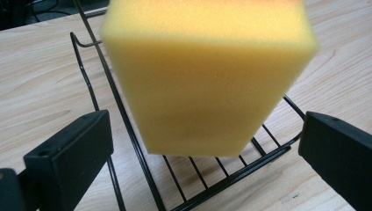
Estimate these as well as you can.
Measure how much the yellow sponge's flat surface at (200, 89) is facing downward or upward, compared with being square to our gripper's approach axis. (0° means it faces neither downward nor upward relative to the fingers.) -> 39 degrees down
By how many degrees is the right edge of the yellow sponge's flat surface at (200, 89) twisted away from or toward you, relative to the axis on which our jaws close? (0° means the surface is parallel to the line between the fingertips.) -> 2 degrees toward
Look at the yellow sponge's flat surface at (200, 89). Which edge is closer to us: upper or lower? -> upper
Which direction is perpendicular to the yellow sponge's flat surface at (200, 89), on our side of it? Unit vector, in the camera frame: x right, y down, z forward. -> (-0.04, 0.83, -0.55)
